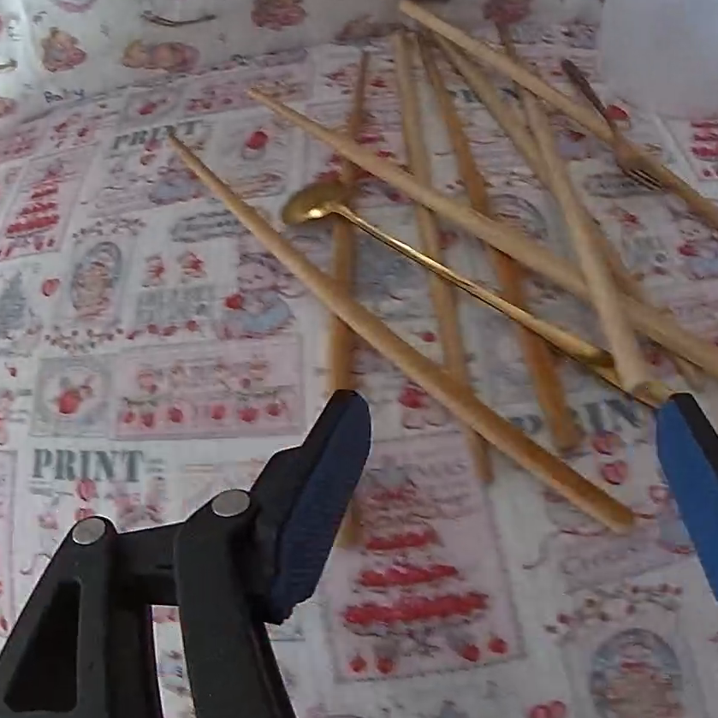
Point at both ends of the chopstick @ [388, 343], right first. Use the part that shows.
[631, 526] and [167, 135]
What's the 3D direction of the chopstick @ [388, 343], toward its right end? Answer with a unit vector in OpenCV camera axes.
x=0.69, y=0.61, z=-0.38
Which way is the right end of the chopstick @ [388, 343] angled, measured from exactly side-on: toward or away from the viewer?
toward the viewer
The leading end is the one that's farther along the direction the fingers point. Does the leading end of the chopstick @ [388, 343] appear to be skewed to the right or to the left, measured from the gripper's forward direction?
to the left
